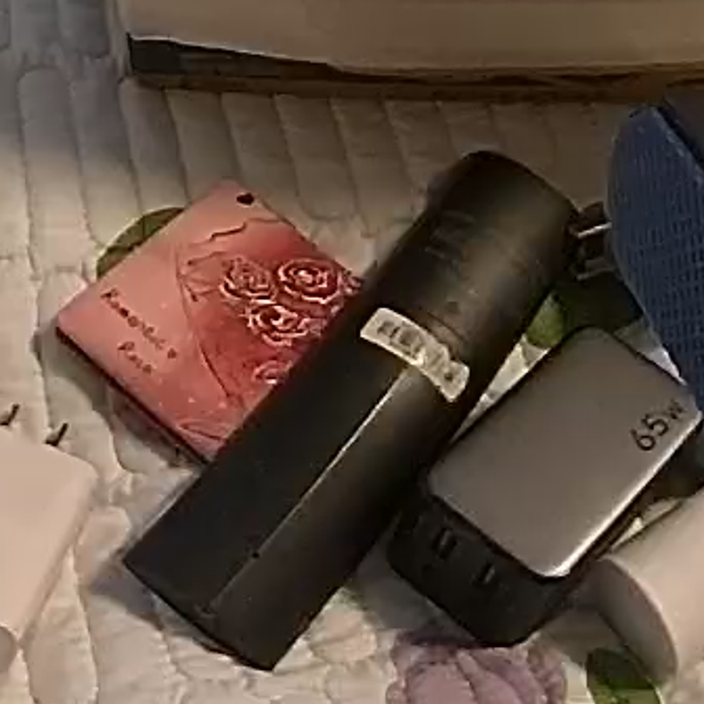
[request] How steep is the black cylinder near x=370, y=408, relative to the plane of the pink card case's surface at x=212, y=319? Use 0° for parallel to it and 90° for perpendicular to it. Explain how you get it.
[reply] Ends: upper x=534, y=170; lower x=190, y=633
Axis, lower to upper (right, down, forward): (0.52, -0.73, 0.45)
Other normal: (0.22, -0.46, -0.86)
Result: 4°.
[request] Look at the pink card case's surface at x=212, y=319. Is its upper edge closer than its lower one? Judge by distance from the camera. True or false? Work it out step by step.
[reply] Normal (right, down, forward): (0.22, -0.46, -0.86)
Result: False.
